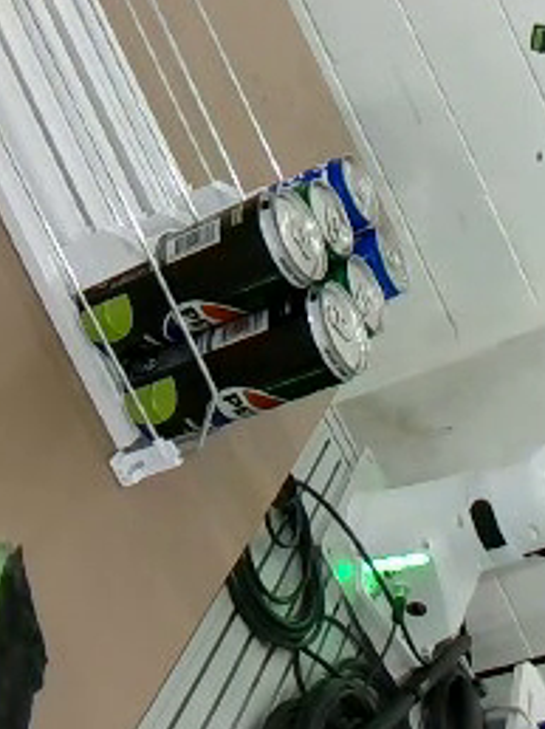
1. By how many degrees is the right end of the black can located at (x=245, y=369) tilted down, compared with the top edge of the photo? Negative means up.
-22
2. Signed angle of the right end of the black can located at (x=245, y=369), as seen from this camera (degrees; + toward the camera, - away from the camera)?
26
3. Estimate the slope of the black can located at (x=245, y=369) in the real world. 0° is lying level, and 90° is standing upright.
88 degrees
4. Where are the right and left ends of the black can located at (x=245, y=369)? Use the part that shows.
(x=363, y=322) and (x=128, y=415)
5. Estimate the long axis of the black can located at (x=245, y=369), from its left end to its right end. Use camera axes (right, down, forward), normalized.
[0.85, -0.34, -0.41]
